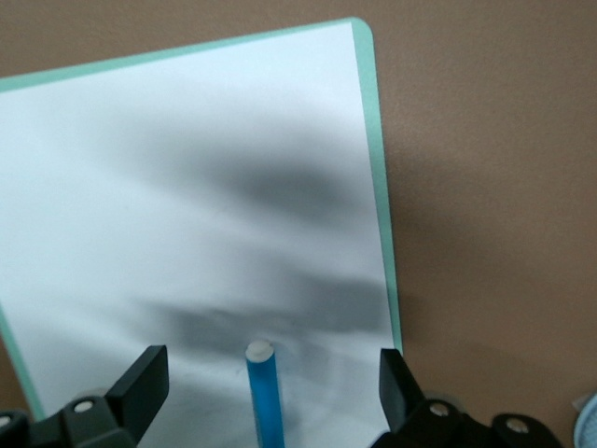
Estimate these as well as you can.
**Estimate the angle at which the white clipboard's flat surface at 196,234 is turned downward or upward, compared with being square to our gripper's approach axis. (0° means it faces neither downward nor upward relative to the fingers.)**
7 deg down.

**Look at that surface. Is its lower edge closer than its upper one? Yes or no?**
No.

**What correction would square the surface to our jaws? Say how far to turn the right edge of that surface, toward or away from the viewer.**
Turn it 2 deg away from the viewer.

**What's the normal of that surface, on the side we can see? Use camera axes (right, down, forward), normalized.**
(-0.02, 0.24, -0.97)

